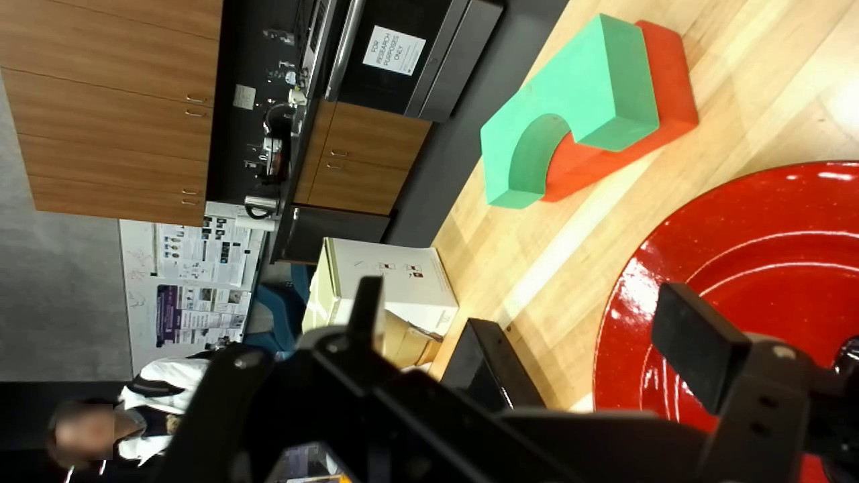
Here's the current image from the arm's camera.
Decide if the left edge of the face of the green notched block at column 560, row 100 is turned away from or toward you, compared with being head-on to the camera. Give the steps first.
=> Normal (right, down, forward): x=-0.92, y=-0.08, z=-0.39
Result: away
